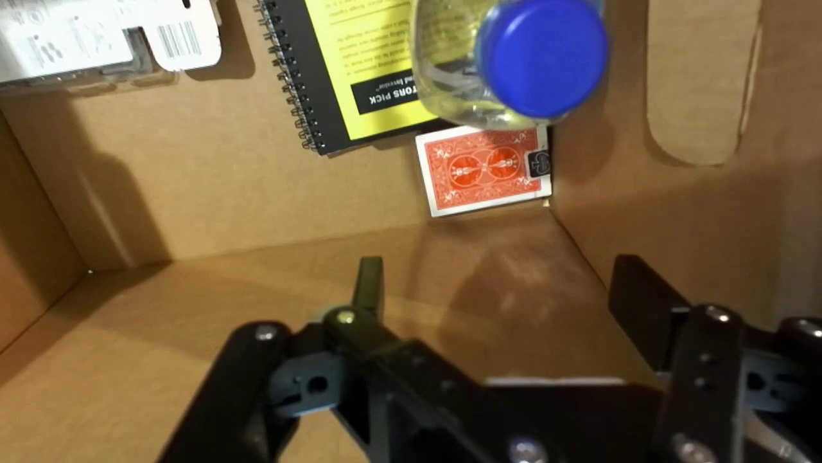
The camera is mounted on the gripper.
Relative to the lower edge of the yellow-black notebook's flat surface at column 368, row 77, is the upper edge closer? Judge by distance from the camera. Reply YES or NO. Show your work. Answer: Normal (right, down, forward): x=-0.06, y=0.45, z=-0.89
Result: YES
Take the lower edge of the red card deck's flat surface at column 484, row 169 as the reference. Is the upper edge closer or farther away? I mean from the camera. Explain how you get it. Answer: Normal (right, down, forward): x=0.04, y=0.53, z=-0.84
Result: Closer
